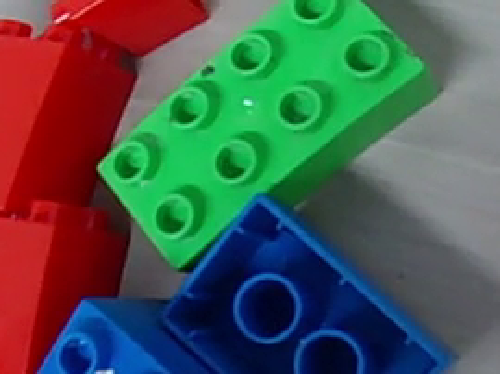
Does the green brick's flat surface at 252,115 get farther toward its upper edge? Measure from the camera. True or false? True
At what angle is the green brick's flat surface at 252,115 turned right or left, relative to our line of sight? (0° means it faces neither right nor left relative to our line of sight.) Left by 20°
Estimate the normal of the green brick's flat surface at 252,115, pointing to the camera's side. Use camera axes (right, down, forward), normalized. (-0.33, -0.14, -0.93)
